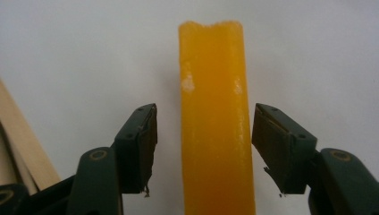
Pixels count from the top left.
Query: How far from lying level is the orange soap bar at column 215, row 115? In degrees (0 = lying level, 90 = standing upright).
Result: 3°.
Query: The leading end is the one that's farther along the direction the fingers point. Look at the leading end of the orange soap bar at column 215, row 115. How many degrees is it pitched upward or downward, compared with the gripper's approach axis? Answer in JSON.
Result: {"direction": "up", "degrees": 64}
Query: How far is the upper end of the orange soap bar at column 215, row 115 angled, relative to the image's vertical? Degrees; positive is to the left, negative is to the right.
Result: 4
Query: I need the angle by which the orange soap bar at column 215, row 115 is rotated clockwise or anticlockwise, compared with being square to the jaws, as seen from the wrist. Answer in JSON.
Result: {"direction": "anticlockwise", "degrees": 3}
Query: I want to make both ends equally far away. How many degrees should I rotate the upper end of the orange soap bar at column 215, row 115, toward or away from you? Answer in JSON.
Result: {"turn": "toward", "degrees": 7}
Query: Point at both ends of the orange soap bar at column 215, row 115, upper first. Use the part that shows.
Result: column 208, row 19 and column 221, row 214
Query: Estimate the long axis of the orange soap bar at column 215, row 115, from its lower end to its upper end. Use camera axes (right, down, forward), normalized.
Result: (-0.05, -0.99, 0.14)
